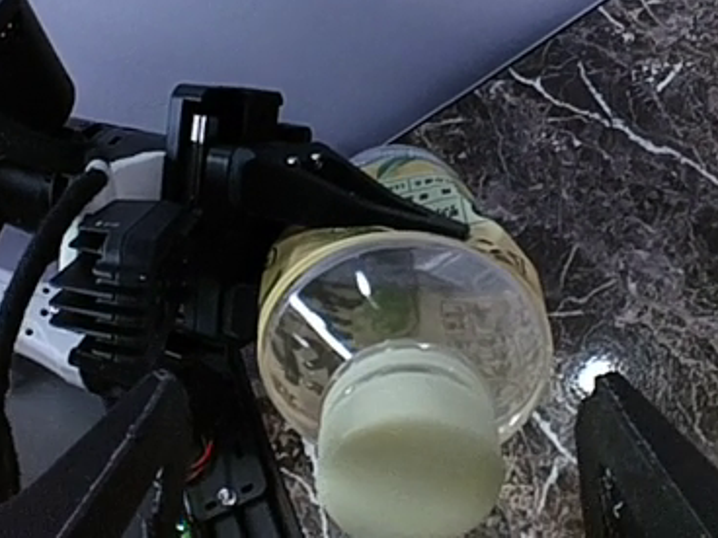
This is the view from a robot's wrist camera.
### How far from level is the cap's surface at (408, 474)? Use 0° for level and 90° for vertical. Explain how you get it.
Normal (right, down, forward): [-0.06, 0.22, -0.97]
Up: [-0.40, -0.49, -0.77]
Result: 48°

